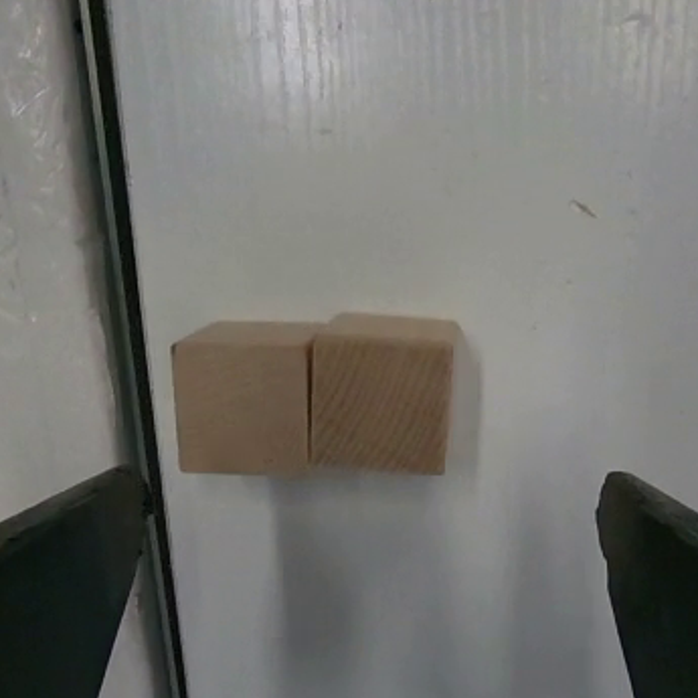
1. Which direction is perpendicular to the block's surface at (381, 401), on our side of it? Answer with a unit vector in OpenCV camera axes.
(-0.21, 0.18, -0.96)
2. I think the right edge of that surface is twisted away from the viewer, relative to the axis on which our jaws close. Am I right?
No
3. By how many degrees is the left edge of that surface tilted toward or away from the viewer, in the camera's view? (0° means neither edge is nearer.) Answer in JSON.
{"direction": "away", "degrees": 10}
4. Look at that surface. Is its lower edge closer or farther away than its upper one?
Farther away
